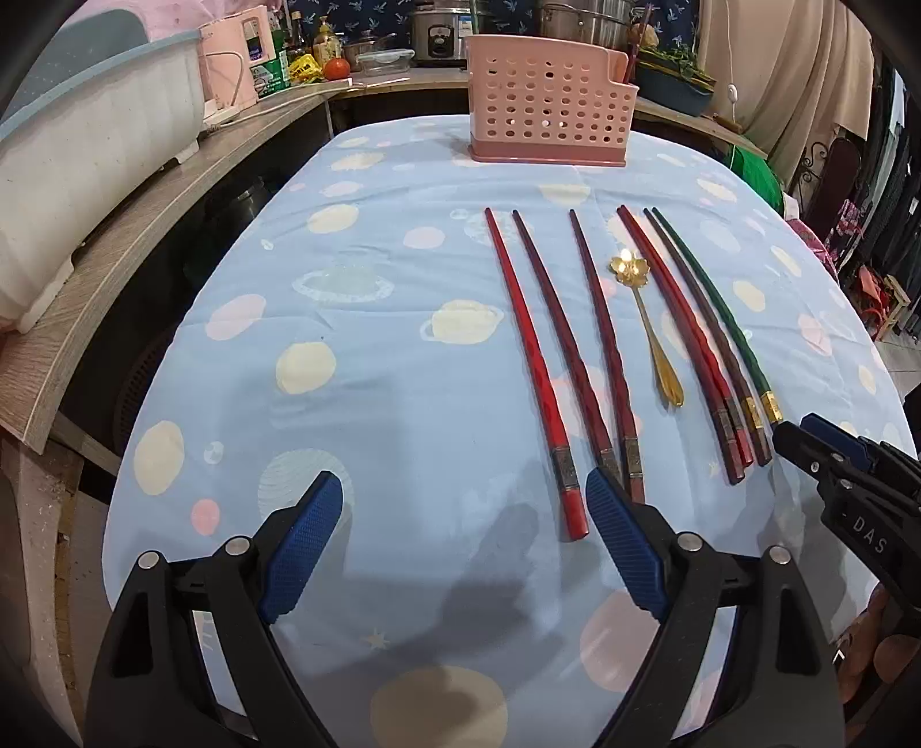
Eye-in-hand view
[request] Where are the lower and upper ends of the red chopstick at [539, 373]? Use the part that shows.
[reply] [580, 539] and [486, 209]
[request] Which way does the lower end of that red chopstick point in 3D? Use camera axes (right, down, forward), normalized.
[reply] x=0.11, y=0.82, z=-0.57
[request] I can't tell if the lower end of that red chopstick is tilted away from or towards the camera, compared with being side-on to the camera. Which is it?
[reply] towards the camera
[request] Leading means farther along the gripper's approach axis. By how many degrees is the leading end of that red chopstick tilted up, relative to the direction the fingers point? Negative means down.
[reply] 40
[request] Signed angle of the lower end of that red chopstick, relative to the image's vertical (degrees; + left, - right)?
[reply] -16
